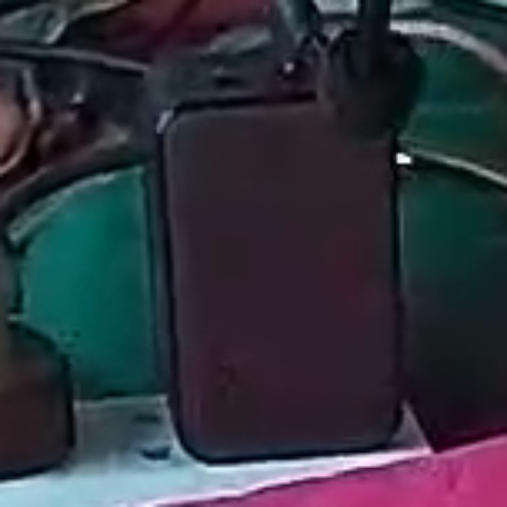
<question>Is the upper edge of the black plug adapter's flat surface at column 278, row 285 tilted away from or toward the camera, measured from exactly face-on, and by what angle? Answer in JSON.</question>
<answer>{"direction": "toward", "degrees": 16}</answer>
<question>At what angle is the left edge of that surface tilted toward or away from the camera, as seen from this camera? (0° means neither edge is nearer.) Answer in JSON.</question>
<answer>{"direction": "toward", "degrees": 6}</answer>
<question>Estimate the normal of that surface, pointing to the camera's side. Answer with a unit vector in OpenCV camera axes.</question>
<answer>x=0.09, y=0.27, z=-0.96</answer>
